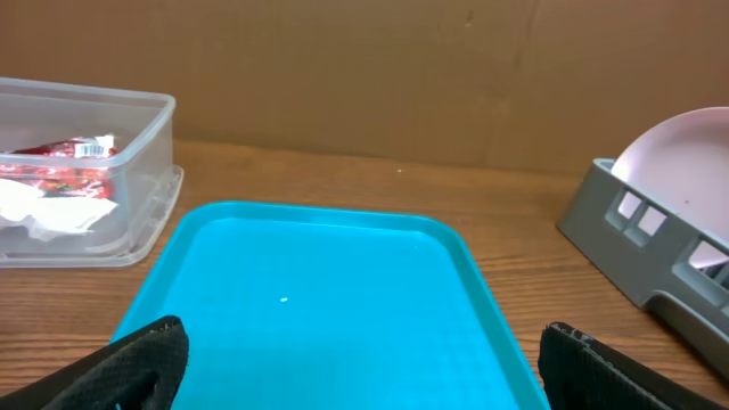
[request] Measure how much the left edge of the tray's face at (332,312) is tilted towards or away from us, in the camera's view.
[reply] 8° towards us
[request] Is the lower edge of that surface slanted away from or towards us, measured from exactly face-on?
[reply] towards us
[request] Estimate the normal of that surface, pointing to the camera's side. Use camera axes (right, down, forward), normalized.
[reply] [0.16, -0.85, -0.51]
